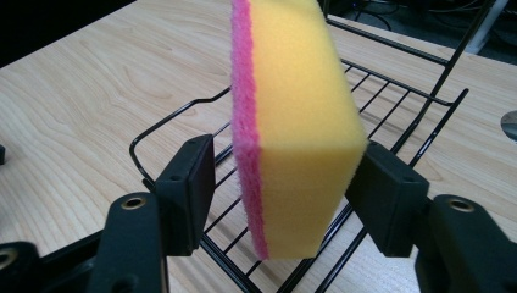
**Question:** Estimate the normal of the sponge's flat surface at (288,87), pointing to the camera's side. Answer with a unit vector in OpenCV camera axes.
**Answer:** [0.00, -0.56, -0.83]

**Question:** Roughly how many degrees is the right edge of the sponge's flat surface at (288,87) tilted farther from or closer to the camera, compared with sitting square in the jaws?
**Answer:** closer by 1°

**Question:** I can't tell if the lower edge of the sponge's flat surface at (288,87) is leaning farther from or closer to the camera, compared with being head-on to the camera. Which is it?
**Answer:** closer

